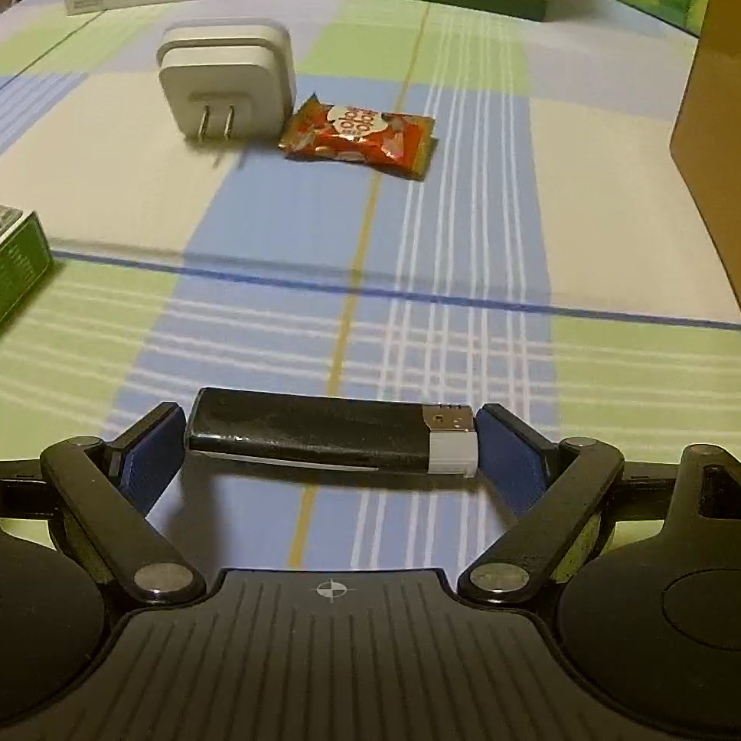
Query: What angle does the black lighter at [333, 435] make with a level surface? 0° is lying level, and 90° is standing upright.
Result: 2°.
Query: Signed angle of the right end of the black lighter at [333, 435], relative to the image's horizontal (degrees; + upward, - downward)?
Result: -4
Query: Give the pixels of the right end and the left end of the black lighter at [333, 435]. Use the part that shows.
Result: [480, 442] and [187, 421]
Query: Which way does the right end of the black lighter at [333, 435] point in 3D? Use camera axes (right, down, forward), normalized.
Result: (1.00, 0.07, 0.04)
